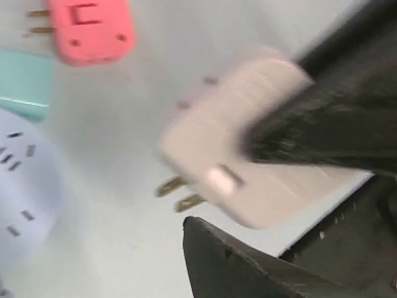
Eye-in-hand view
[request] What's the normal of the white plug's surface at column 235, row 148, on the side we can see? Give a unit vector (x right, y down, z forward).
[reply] [0.10, 0.43, -0.90]
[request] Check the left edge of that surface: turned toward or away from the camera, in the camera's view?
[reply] toward
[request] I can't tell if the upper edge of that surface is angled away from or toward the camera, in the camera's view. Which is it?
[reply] toward
